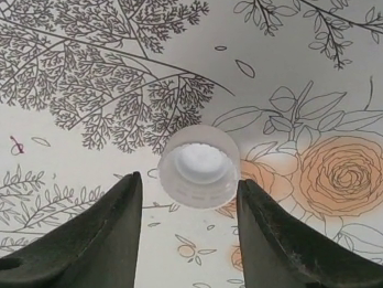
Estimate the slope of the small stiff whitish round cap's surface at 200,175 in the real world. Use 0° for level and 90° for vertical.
26 degrees

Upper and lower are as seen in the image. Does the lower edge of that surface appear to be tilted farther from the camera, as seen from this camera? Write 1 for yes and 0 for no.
1

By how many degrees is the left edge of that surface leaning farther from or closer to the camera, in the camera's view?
farther from the camera by 5 degrees

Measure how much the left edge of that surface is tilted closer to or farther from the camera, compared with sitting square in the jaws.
farther from the camera by 6 degrees

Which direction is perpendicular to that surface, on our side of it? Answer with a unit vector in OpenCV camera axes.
x=-0.11, y=0.10, z=-0.99

